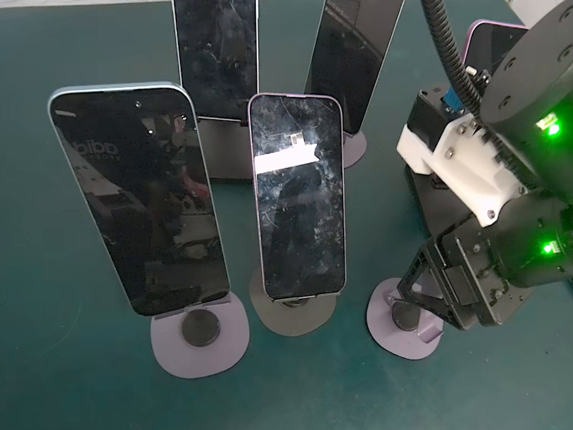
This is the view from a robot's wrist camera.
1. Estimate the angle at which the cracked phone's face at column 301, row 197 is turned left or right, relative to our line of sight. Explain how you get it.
Normal (right, down, forward): (0.15, 0.08, -0.99)
Result: right by 11°
